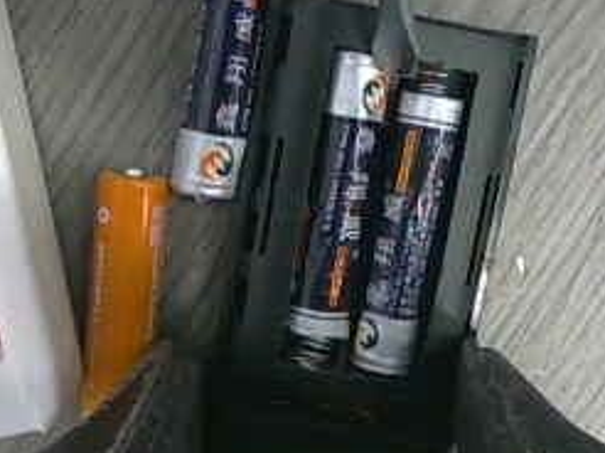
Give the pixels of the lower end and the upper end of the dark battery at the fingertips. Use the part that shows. x=309, y=366 and x=367, y=52
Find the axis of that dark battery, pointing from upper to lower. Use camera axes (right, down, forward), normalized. (-0.17, 0.97, 0.14)
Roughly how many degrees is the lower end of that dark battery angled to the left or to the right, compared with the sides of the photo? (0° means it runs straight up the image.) left by 10 degrees
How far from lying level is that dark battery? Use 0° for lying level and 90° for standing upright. 0 degrees
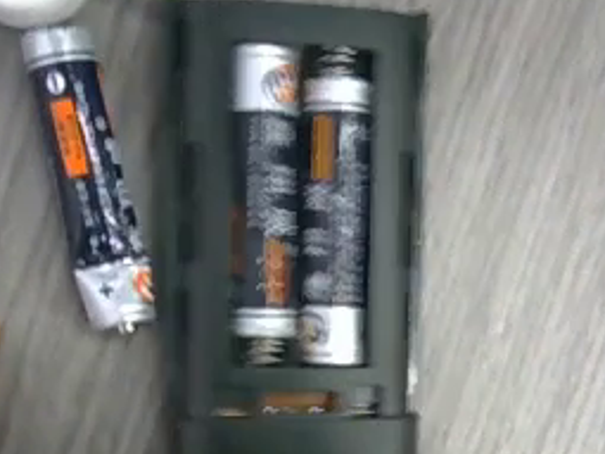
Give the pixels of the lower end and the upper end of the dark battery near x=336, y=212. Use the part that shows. x=332, y=365 and x=340, y=48
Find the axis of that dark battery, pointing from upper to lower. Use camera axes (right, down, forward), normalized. (-0.03, 1.00, -0.08)
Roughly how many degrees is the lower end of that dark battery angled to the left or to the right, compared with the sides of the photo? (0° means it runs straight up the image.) left by 2 degrees
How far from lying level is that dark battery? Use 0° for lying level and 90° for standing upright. 2 degrees
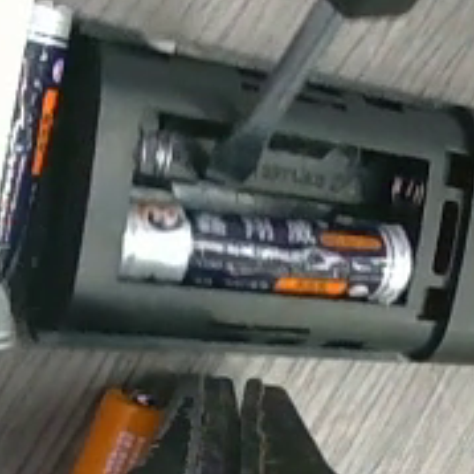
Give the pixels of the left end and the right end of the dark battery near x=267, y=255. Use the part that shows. x=122, y=241 and x=412, y=268
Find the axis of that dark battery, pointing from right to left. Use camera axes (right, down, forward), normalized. (-0.85, -0.09, -0.51)
